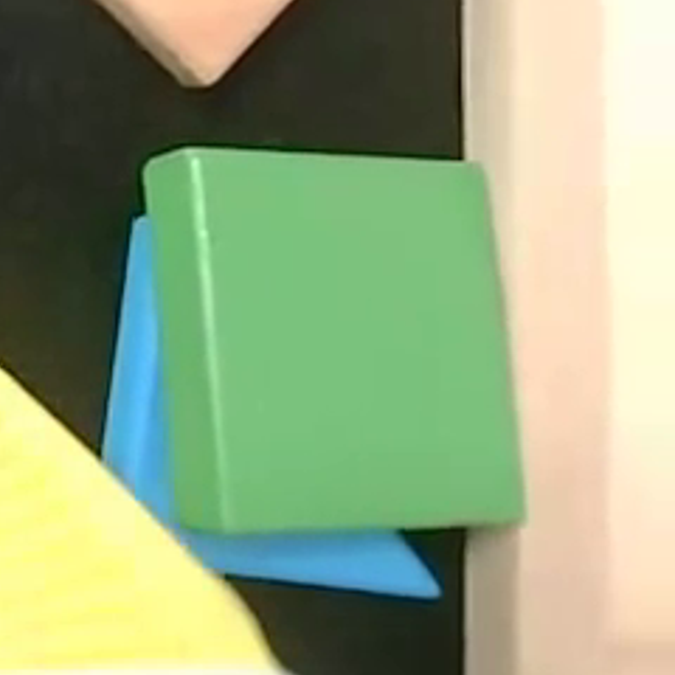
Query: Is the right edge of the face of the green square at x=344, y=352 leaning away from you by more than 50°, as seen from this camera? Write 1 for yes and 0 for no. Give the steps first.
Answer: Normal (right, down, forward): (0.58, 0.01, -0.81)
Result: 0
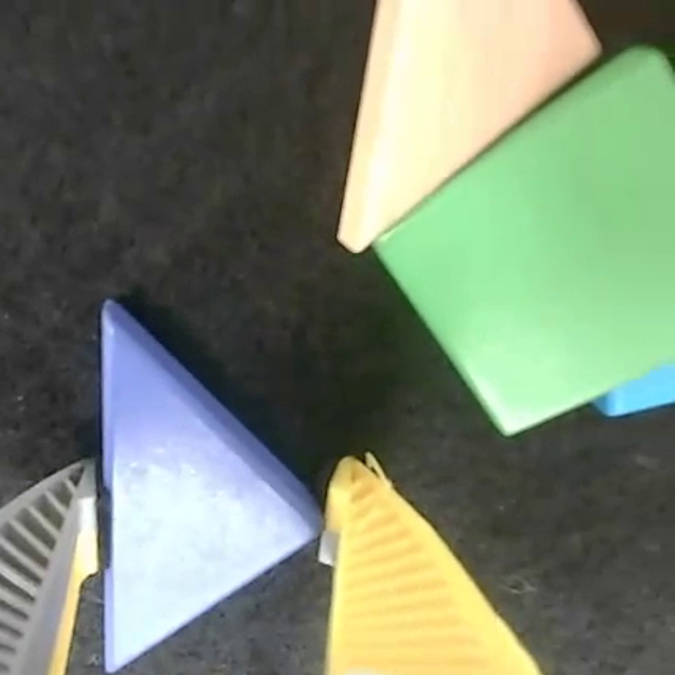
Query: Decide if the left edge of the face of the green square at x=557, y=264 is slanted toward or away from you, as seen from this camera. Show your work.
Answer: Normal (right, down, forward): (0.16, 0.36, -0.92)
Result: Toward
